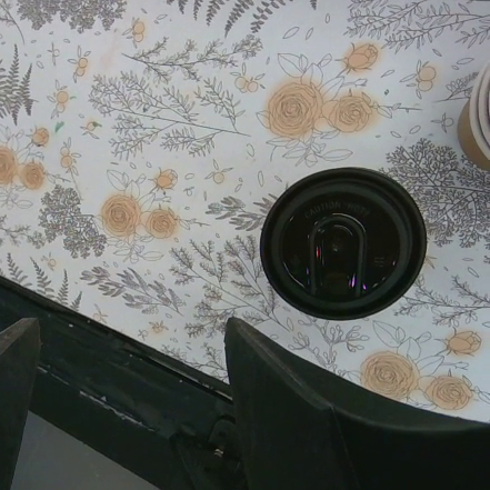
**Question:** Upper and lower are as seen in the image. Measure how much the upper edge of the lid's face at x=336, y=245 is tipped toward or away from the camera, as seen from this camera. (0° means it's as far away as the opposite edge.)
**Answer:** Toward by 1 degree

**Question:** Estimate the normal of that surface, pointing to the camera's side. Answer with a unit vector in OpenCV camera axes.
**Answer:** (-0.21, 0.02, -0.98)

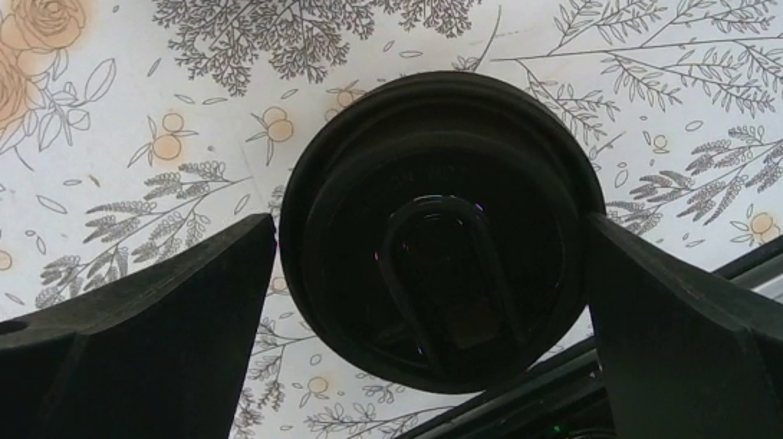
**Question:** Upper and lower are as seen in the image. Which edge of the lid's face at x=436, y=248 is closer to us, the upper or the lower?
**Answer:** Upper

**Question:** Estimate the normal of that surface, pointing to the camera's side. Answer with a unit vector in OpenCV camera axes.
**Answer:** (-0.06, 0.48, -0.88)

